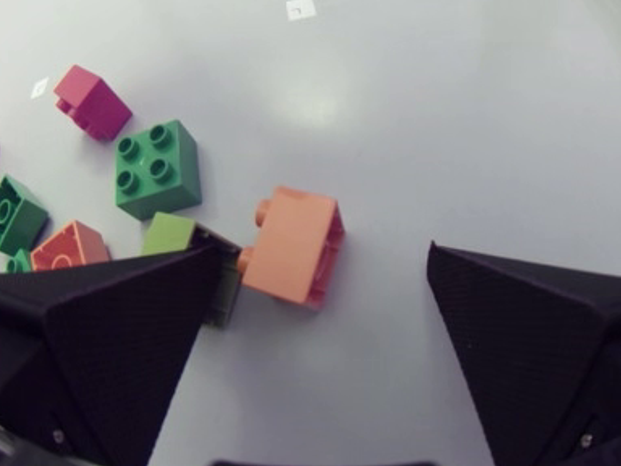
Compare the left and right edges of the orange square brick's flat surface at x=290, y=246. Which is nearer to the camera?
the right edge
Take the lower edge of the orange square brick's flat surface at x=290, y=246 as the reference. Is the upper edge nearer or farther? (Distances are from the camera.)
farther
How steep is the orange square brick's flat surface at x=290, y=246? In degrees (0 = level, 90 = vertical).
1 degree
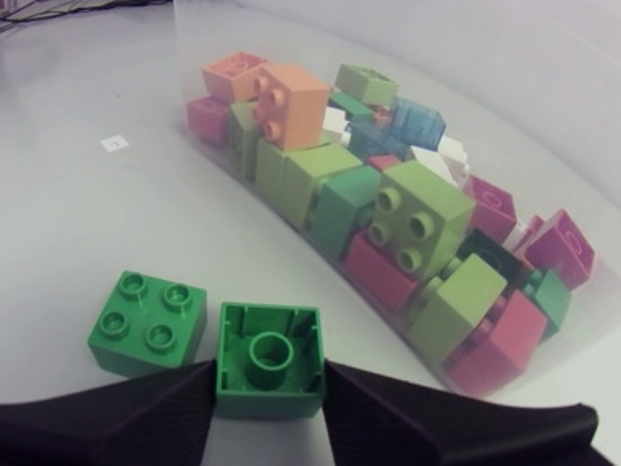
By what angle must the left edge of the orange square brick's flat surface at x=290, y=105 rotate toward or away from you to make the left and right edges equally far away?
turn it 51 degrees toward me
